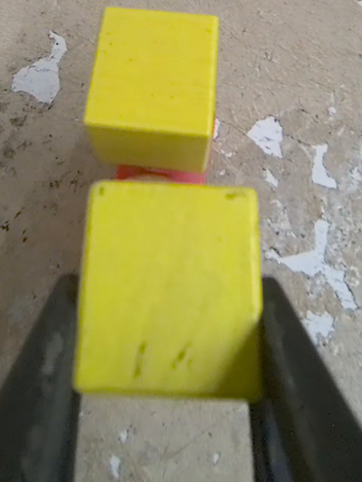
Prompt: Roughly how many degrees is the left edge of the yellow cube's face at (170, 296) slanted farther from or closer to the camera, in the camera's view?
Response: closer to the camera by 4°

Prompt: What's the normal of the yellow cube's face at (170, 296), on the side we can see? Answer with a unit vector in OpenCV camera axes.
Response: x=0.09, y=-0.04, z=-0.99

